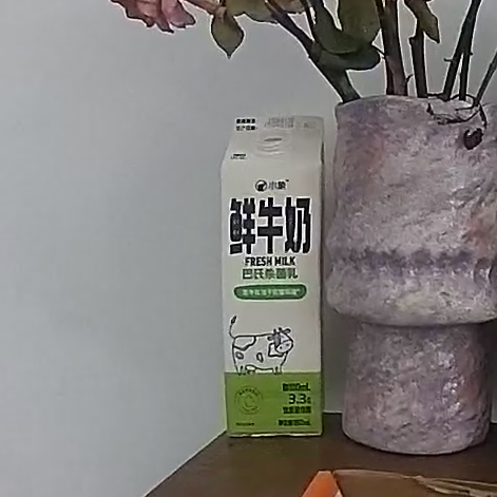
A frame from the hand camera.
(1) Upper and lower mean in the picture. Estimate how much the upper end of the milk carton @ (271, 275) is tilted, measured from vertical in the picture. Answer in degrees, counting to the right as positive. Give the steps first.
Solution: Ends: upper (280, 115); lower (269, 437)
Result: 2
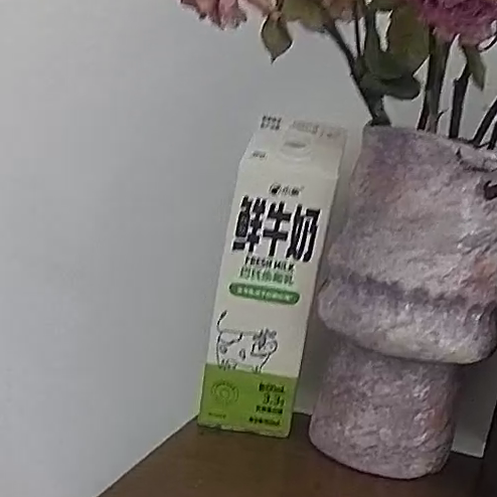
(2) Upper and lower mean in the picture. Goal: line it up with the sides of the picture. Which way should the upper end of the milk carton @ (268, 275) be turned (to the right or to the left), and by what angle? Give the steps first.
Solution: Ends: upper (301, 120); lower (244, 431)
Result: Turn it to the left by 10 degrees.
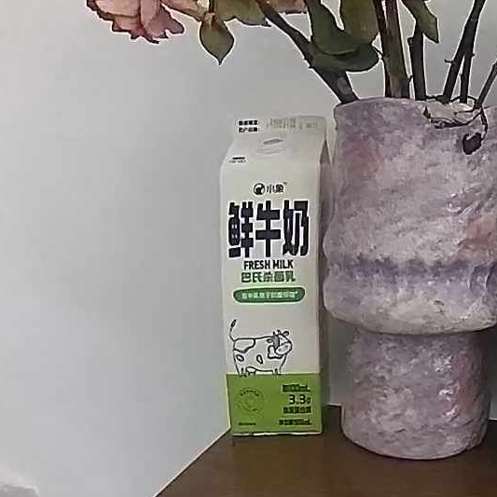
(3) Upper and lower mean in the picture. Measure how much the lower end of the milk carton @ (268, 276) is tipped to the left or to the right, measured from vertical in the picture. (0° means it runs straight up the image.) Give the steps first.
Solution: Ends: lower (277, 437); upper (269, 116)
Result: To the right by 1 degree.
